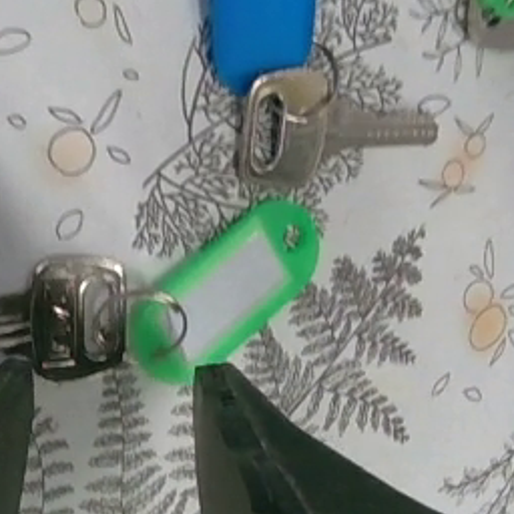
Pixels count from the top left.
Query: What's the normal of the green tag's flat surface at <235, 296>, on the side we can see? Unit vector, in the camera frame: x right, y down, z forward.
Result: x=0.57, y=0.15, z=-0.81
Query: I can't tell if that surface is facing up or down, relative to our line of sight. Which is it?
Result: down
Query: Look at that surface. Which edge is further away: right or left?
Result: right
